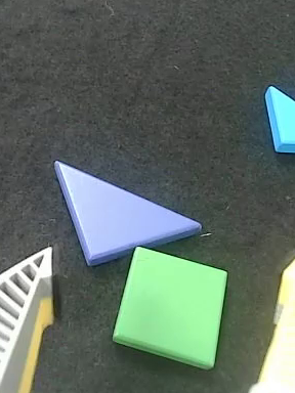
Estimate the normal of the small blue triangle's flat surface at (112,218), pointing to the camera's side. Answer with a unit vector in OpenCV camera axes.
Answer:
[0.13, -0.45, -0.89]
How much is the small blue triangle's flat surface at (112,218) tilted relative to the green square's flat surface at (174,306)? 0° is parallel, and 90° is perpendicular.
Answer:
1 degree
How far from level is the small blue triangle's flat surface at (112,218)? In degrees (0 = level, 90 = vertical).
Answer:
2 degrees
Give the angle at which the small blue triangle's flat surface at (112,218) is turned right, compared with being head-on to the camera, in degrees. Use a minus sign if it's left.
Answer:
4
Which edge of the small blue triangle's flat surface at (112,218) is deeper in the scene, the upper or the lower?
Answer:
upper
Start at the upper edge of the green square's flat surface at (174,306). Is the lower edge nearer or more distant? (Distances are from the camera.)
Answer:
nearer
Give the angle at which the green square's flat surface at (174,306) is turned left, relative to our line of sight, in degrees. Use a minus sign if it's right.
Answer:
-11
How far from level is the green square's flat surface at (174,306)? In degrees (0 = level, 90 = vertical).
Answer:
3 degrees
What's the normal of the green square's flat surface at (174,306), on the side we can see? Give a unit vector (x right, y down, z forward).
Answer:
[0.13, -0.43, -0.89]
